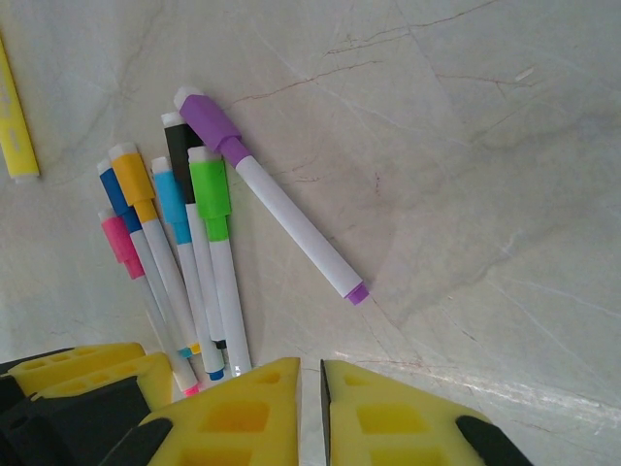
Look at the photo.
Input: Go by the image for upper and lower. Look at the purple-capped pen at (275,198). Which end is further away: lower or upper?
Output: Upper
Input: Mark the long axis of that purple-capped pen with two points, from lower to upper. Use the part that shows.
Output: (361,301) and (180,87)
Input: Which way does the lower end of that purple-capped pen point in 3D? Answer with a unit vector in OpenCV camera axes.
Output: x=0.64, y=0.76, z=-0.12
